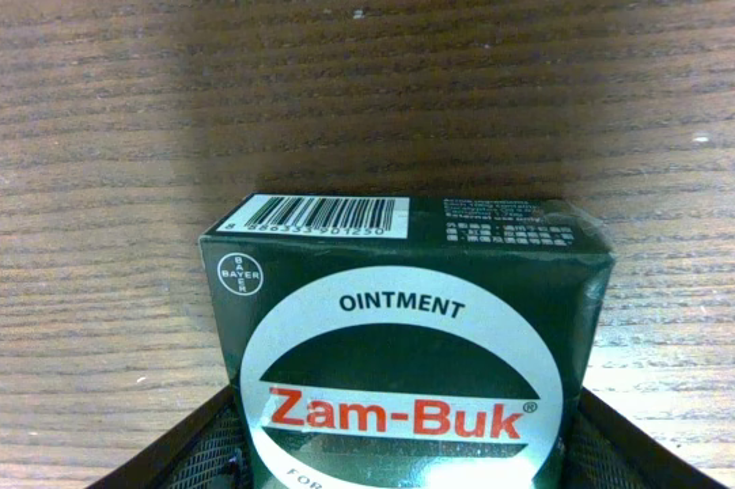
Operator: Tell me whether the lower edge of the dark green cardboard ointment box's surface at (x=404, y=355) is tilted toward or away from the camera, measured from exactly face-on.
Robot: away from the camera
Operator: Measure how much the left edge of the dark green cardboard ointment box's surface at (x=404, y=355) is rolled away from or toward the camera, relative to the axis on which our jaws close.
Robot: away from the camera by 4°
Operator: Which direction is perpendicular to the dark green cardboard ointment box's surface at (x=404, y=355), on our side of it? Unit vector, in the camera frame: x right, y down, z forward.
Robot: (-0.12, 0.32, -0.94)
